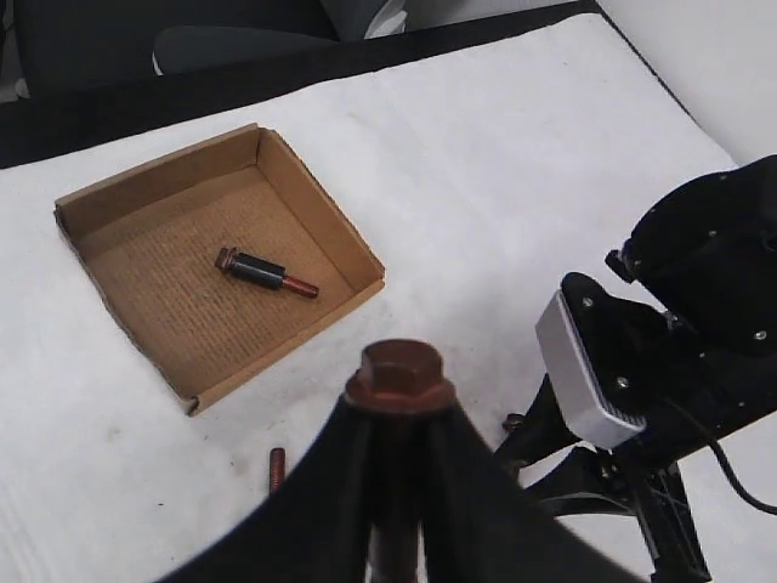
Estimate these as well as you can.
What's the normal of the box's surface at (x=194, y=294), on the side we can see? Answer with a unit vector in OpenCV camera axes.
[0.36, -0.43, -0.83]
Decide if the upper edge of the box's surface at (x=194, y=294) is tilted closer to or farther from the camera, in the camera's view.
farther
